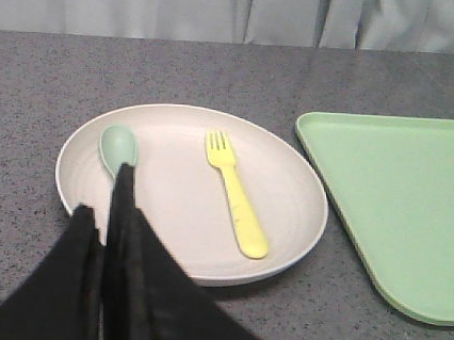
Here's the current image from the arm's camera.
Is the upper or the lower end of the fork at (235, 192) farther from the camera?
the upper end
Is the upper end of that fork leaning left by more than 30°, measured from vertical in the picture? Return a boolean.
false
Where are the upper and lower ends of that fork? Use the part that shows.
(212, 130) and (258, 258)
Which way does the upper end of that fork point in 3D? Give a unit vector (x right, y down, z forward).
(-0.21, -0.62, 0.75)
